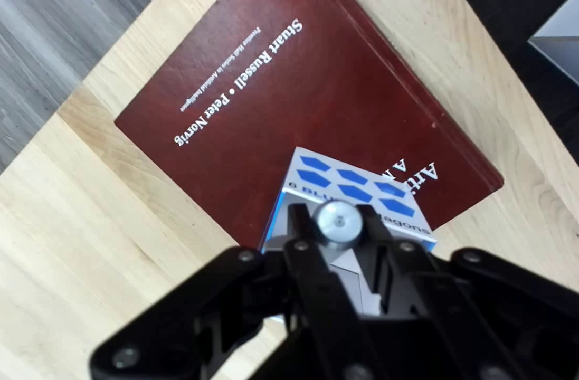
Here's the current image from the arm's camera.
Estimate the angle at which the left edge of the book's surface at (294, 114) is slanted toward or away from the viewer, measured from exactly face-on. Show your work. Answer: Normal (right, down, forward): (-0.10, 0.36, -0.93)
Result: 5 degrees away from the viewer
